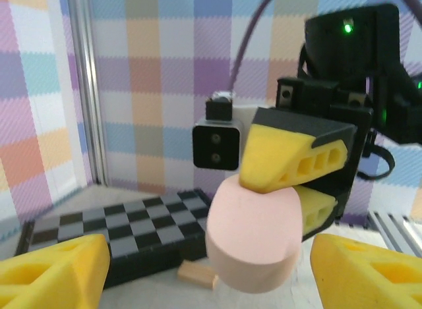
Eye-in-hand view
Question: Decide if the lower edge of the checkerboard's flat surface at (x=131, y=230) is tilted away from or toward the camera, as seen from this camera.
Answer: toward the camera

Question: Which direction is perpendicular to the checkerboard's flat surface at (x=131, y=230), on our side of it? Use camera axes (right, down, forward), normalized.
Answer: x=0.03, y=-0.94, z=-0.34

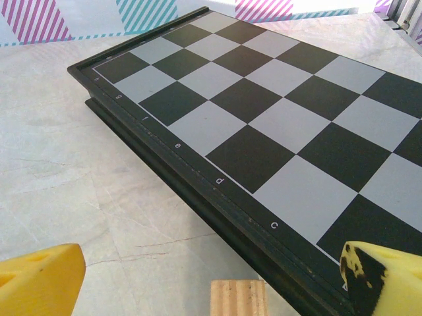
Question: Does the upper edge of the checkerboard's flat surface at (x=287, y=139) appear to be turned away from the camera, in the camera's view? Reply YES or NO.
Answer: YES

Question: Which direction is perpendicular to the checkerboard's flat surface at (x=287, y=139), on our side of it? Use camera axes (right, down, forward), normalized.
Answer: x=-0.07, y=-0.64, z=-0.77

